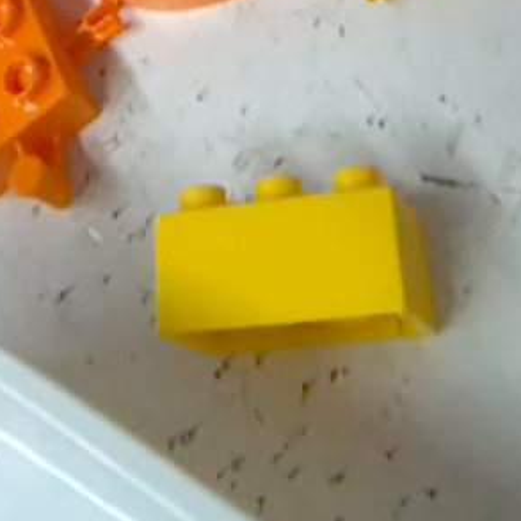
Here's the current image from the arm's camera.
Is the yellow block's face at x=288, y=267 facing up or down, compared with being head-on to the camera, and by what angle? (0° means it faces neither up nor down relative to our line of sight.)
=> up by 8 degrees
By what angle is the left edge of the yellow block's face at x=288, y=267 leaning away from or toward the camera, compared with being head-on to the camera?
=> away from the camera by 16 degrees
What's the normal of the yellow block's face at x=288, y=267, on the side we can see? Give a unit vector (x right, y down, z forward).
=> x=-0.29, y=-0.14, z=-0.95
